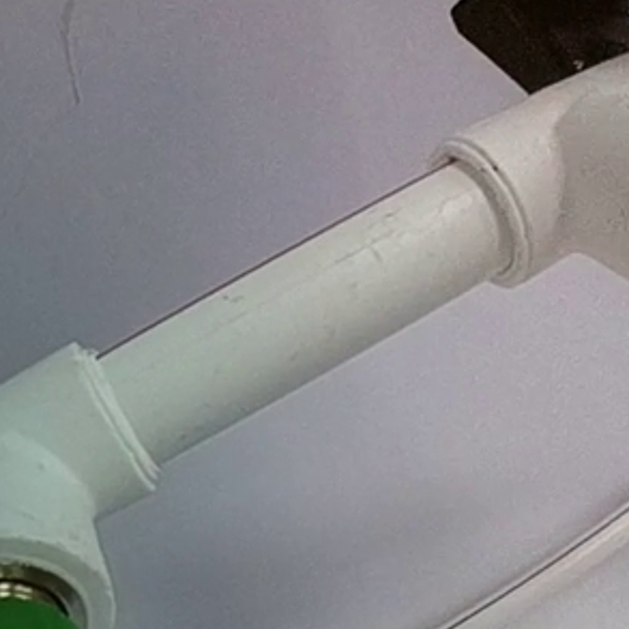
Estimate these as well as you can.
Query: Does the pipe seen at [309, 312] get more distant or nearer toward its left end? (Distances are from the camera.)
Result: nearer
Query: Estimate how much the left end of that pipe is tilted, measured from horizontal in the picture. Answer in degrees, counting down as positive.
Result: 29
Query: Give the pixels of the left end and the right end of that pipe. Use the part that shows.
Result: [125, 415] and [493, 209]
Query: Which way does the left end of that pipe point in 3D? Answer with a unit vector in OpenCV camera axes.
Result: [-0.85, 0.48, -0.22]
